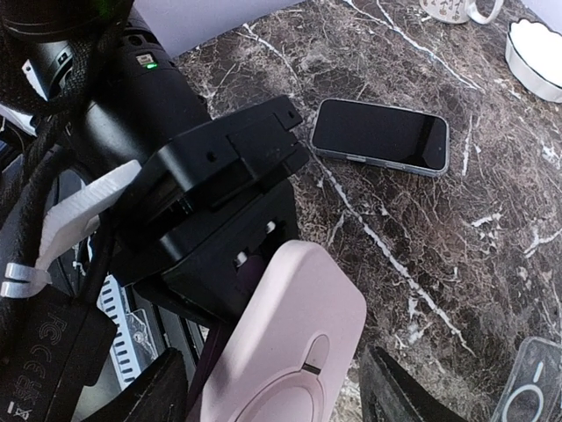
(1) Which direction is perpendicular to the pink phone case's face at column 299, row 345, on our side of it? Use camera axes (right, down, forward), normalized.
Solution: [0.71, -0.01, -0.70]
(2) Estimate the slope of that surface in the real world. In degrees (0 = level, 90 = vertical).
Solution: 58°
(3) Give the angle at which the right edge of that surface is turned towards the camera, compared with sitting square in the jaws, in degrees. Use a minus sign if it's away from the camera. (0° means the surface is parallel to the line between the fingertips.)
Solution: -44
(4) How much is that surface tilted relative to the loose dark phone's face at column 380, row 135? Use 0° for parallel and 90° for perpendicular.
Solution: 59°
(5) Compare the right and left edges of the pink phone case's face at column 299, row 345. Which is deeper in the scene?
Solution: Right
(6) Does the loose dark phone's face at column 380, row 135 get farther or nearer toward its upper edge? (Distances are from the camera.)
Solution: Farther
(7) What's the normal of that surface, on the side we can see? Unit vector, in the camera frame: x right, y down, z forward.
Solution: [-0.20, -0.31, -0.93]
